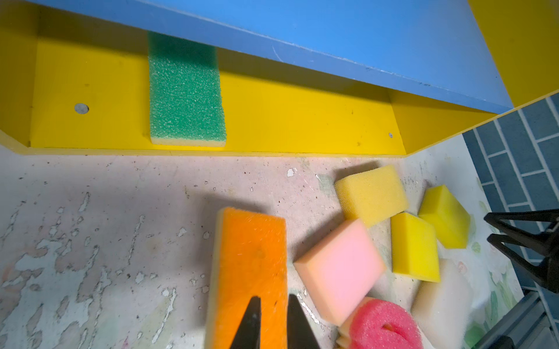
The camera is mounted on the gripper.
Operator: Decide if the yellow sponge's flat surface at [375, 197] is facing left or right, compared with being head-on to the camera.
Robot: right
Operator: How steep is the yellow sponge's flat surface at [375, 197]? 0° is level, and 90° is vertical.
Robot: 1 deg
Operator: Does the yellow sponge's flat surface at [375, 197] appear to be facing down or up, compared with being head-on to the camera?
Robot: up
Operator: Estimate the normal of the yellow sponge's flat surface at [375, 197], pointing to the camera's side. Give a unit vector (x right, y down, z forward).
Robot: x=0.43, y=-0.30, z=-0.85
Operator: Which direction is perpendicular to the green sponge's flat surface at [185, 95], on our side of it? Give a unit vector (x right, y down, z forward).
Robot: x=0.41, y=-0.29, z=-0.87
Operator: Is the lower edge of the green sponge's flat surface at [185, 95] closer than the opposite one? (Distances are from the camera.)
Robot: yes
